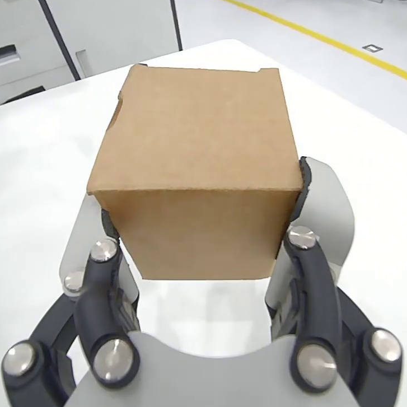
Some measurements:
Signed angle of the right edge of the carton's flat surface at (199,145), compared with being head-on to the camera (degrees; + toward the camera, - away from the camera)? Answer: 5
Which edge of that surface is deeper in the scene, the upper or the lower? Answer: Upper
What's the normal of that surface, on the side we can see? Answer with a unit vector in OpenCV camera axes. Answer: (-0.05, -0.52, -0.85)
